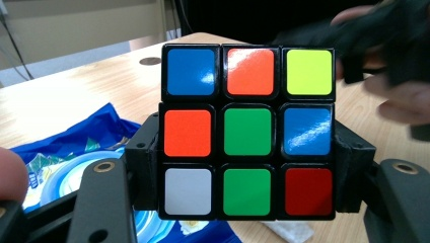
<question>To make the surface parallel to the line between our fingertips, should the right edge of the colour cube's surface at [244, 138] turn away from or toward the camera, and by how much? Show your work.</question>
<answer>Normal (right, down, forward): x=-0.02, y=-0.02, z=-1.00
Line between the fingertips: x=1.00, y=0.00, z=0.00
Result: Turn it 1 degree away from the camera.</answer>
